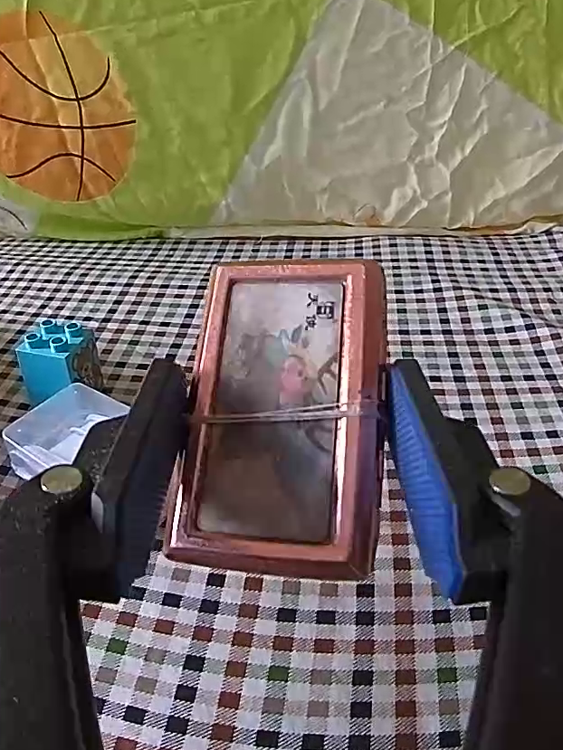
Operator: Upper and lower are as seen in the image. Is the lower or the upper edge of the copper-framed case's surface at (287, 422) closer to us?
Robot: Lower
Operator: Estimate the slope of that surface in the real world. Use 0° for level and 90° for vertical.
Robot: 33 degrees
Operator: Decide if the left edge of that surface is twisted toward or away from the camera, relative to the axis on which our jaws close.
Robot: Away
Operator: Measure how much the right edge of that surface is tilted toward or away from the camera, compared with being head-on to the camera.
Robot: Toward by 11 degrees
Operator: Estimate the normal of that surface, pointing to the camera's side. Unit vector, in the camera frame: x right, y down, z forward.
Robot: (-0.19, -0.37, -0.91)
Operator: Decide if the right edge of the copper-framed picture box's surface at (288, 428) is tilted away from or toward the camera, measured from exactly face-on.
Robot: Toward
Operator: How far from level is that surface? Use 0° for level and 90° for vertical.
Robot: 33 degrees
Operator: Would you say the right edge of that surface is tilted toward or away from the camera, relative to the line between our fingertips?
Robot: Toward
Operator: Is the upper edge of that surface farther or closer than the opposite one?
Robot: Farther
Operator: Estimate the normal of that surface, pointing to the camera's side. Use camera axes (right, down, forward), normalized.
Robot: (-0.19, -0.37, -0.91)
